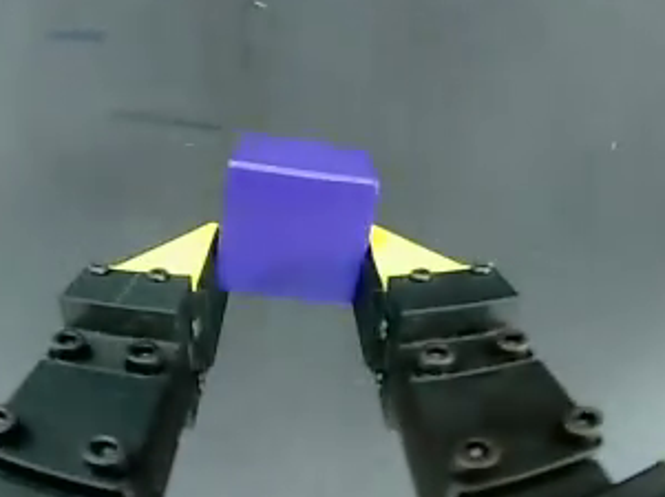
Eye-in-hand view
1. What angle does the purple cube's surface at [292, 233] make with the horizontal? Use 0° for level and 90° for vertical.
9 degrees.
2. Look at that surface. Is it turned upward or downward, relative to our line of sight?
Downward.
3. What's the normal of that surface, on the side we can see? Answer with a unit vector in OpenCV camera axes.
[0.06, 0.50, -0.87]
